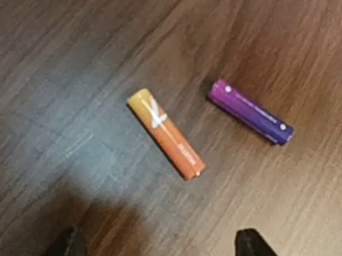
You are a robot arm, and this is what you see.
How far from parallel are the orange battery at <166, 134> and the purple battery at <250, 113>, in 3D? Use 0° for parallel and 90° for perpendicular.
19°
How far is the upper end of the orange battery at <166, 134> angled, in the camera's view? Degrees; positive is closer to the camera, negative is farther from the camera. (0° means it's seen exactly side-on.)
-1
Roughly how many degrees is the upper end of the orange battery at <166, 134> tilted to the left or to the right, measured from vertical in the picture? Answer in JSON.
{"direction": "left", "degrees": 37}
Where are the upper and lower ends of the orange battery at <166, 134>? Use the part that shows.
<135, 93> and <198, 175>
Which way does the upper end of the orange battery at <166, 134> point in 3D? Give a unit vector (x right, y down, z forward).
[-0.60, -0.80, 0.02]
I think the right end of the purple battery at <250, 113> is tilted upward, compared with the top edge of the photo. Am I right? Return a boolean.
false
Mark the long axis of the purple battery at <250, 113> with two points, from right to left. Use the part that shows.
<289, 140> and <212, 87>
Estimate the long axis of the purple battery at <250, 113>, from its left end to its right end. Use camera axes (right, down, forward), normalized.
[0.82, 0.57, 0.05]
